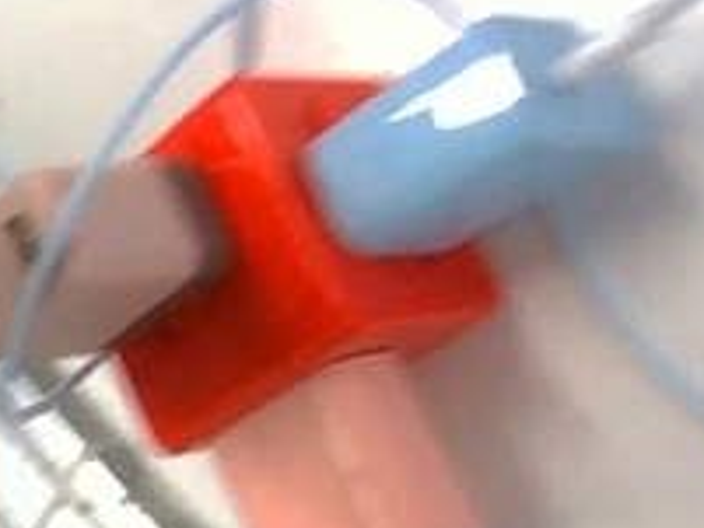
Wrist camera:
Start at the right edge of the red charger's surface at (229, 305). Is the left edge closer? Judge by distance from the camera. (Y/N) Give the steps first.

Normal (right, down, forward): x=-0.53, y=0.08, z=-0.84
Result: N

